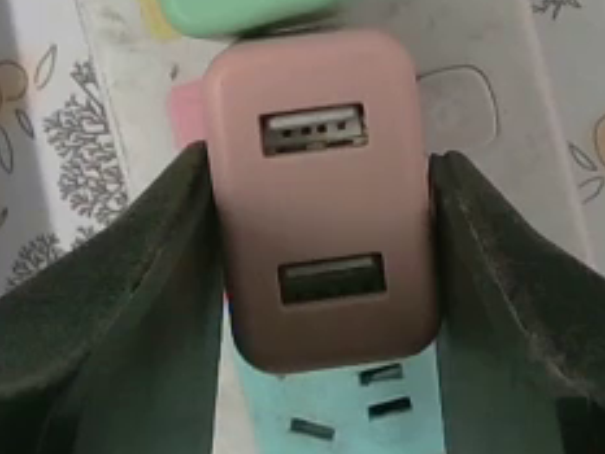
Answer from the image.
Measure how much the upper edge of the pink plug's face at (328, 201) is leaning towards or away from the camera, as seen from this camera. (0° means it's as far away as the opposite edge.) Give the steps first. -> Normal (right, down, forward): (0.05, 0.12, -0.99)
Result: Towards by 5 degrees
